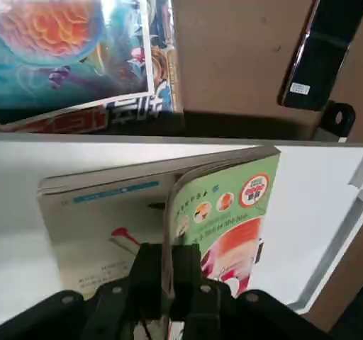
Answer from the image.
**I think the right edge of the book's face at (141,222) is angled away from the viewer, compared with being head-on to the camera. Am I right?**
Yes.

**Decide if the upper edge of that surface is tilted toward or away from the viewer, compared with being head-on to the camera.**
Toward.

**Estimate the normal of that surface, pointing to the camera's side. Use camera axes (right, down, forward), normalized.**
x=0.32, y=0.49, z=-0.81

